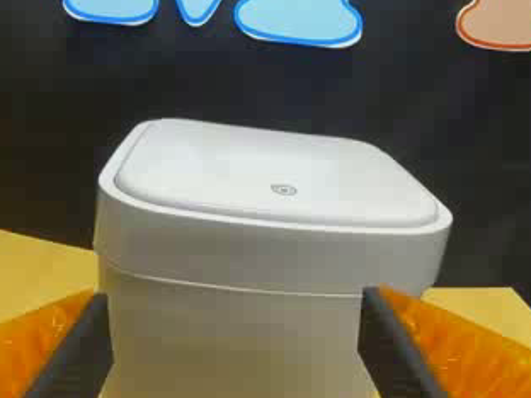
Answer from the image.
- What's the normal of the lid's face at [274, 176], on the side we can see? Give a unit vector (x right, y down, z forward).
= [0.15, -0.92, -0.36]
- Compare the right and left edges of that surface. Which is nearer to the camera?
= left
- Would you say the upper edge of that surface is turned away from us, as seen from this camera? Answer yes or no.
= yes
